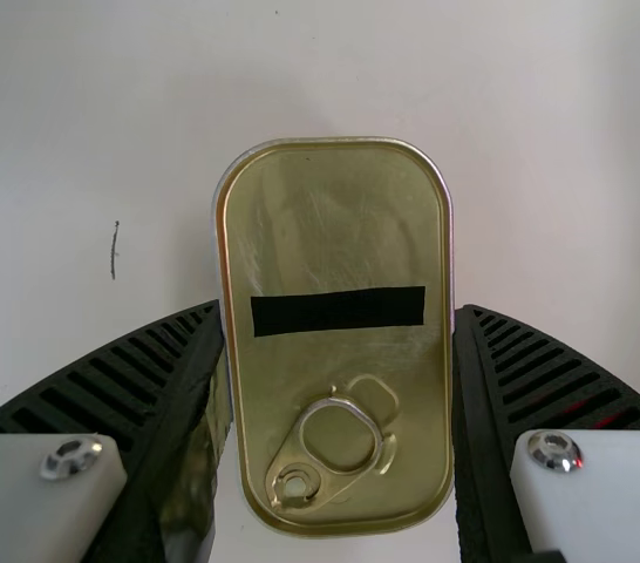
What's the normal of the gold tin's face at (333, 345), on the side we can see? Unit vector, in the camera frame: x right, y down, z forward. x=-0.04, y=0.10, z=-0.99
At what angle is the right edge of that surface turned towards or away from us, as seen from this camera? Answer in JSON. {"direction": "none", "degrees": 0}
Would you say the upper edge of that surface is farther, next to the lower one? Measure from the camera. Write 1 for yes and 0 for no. 0
